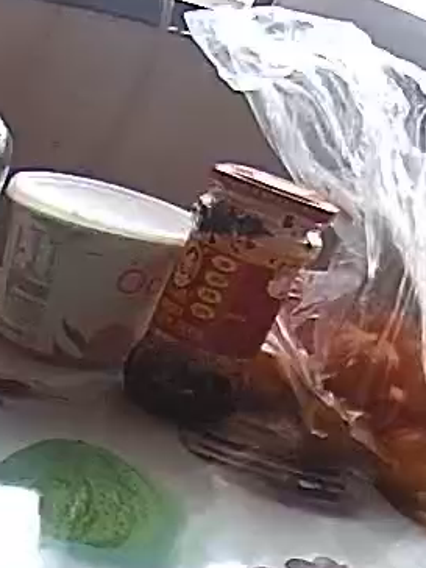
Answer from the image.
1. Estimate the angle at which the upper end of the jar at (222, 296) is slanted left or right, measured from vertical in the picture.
Right by 26 degrees
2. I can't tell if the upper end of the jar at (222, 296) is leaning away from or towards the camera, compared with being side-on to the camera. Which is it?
Towards the camera
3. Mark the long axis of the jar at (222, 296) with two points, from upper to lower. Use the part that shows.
(282, 178) and (166, 417)
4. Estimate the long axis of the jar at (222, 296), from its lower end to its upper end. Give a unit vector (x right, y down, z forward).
(0.38, -0.90, -0.23)
